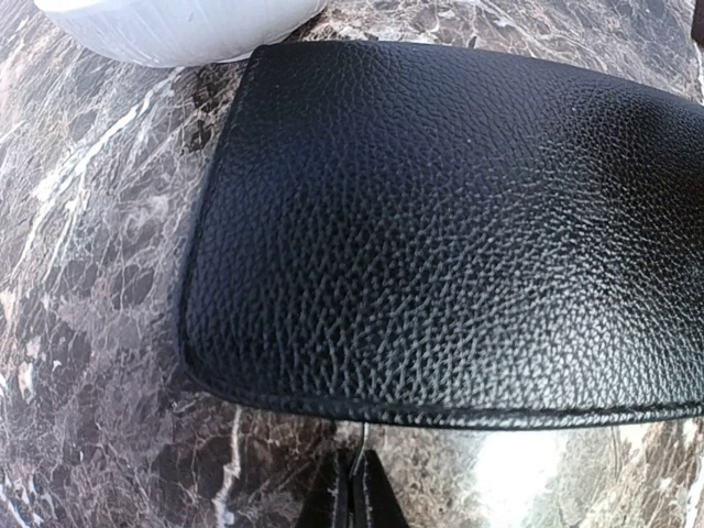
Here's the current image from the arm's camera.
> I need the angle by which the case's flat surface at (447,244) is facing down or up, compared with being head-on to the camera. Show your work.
Normal (right, down, forward): x=-0.05, y=-0.32, z=-0.95
Result: 22 deg up
